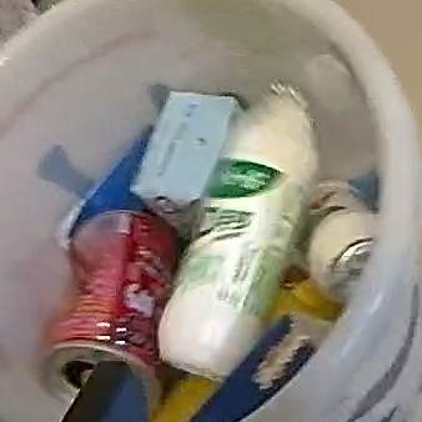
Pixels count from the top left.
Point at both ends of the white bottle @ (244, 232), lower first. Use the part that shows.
(194, 375) and (296, 89)
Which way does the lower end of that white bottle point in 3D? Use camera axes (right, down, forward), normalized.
(-0.32, 0.81, -0.48)
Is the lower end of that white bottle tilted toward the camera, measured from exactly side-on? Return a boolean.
true
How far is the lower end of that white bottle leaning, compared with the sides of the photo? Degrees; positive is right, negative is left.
-20
